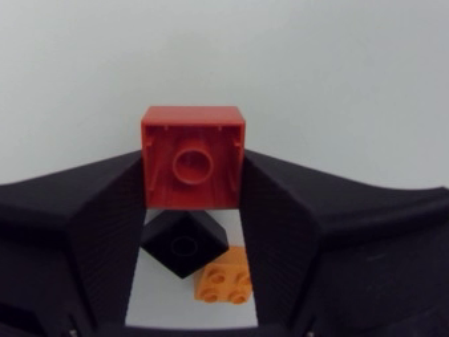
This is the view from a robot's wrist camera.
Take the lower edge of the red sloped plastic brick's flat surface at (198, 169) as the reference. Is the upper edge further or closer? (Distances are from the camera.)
closer
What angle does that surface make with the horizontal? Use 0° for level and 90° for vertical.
2 degrees
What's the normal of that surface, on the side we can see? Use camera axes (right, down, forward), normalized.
x=0.09, y=0.37, z=-0.93
